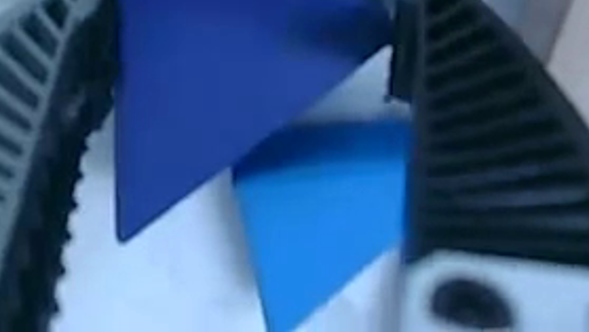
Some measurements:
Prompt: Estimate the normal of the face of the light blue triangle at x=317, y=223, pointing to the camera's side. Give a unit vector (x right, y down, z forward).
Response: (0.10, 0.68, -0.72)

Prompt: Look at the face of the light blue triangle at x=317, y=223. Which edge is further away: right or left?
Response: Right

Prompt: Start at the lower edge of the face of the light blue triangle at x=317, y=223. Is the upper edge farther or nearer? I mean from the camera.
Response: Nearer

